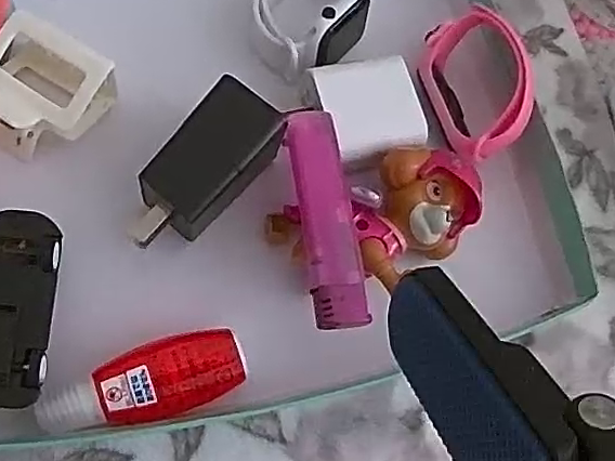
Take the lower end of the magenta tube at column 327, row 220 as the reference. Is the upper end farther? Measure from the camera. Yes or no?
Yes.
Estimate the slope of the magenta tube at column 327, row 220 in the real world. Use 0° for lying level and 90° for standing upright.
3 degrees.
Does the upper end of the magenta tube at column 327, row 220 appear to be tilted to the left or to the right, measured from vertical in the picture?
Left.
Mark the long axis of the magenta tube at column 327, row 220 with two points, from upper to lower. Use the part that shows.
column 305, row 110 and column 344, row 329
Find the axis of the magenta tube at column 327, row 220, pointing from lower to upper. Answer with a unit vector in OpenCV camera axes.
x=-0.17, y=-0.95, z=0.28
